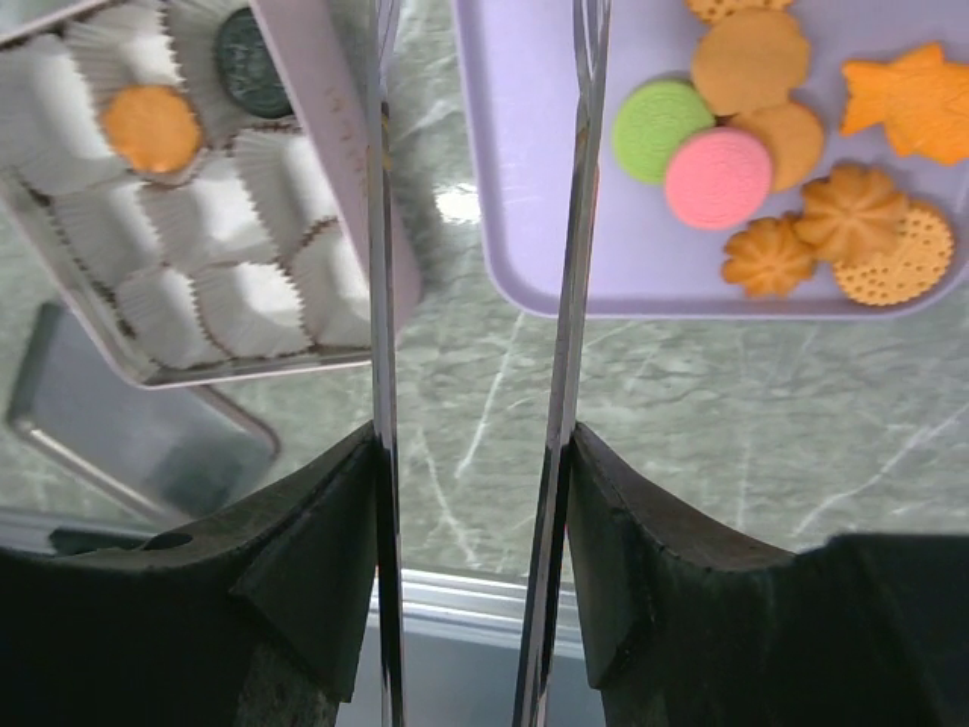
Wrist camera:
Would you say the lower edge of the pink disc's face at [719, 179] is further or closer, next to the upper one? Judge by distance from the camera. further
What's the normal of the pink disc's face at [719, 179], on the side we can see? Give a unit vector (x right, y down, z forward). x=-0.24, y=0.57, z=-0.79
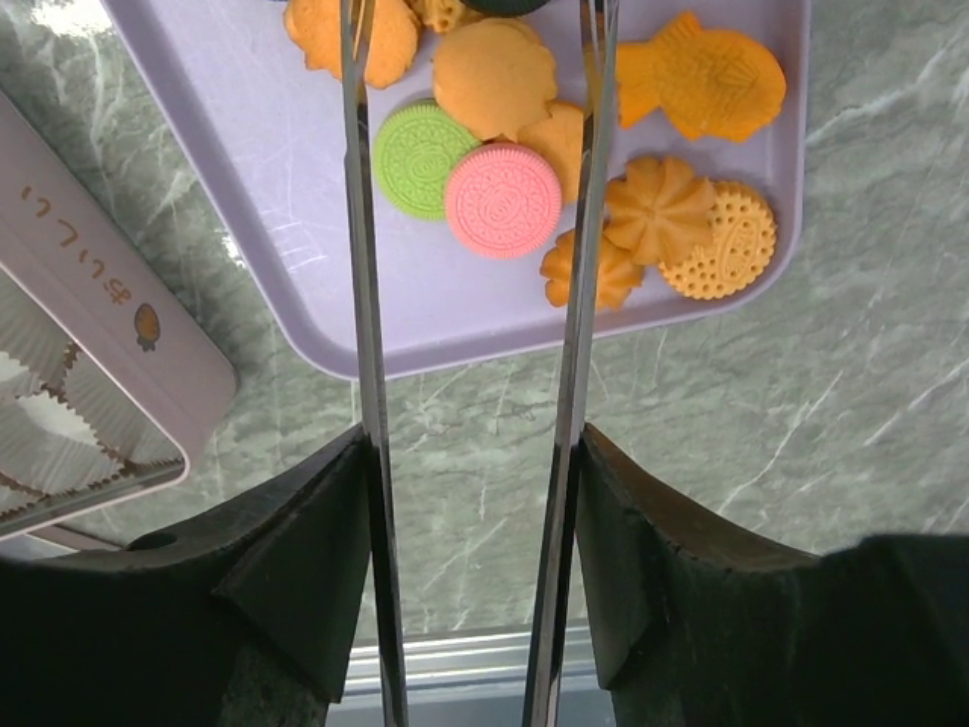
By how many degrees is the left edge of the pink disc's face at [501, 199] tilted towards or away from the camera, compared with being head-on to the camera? away by 1 degree
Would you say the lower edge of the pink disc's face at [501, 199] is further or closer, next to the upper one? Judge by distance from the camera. further
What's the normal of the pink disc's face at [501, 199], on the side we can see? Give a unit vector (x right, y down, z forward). x=-0.04, y=0.61, z=-0.79
